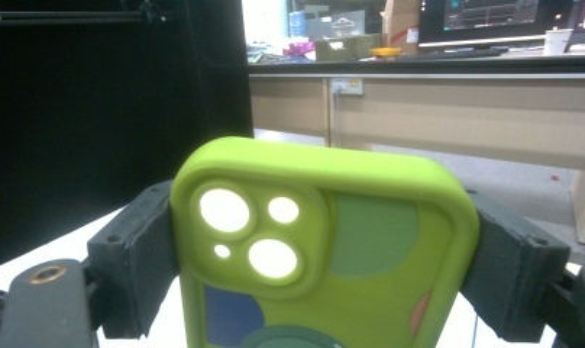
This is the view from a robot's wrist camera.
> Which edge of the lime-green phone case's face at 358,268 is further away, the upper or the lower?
The lower edge.
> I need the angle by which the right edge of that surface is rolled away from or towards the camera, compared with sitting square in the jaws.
Towards the camera by 7 degrees.
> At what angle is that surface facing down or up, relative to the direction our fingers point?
Down by 1 degree.
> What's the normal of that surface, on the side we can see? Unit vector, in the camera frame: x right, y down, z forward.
[-0.08, 0.30, -0.95]
